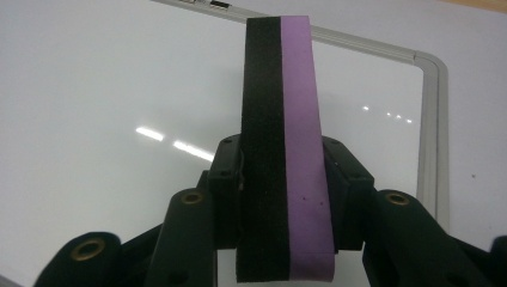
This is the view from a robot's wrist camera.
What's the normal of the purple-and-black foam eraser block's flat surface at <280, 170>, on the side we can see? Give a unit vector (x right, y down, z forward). [-0.03, -0.45, -0.89]
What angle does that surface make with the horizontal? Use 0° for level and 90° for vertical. 3 degrees
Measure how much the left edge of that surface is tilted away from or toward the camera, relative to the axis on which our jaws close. away by 2 degrees
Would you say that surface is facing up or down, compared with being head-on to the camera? up
